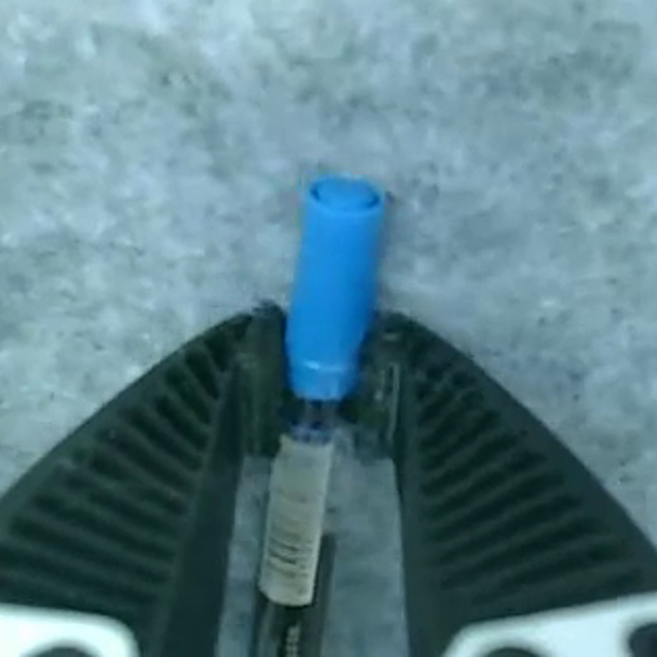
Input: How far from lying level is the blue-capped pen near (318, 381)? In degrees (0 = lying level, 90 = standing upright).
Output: 7 degrees
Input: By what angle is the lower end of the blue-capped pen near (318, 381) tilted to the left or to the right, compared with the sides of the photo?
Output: left by 9 degrees
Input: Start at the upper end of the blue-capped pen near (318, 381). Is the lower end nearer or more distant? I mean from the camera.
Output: more distant
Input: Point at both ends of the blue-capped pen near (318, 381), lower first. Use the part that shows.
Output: (280, 609) and (352, 178)
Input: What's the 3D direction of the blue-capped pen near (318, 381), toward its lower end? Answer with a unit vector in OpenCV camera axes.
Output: x=-0.14, y=0.86, z=0.49
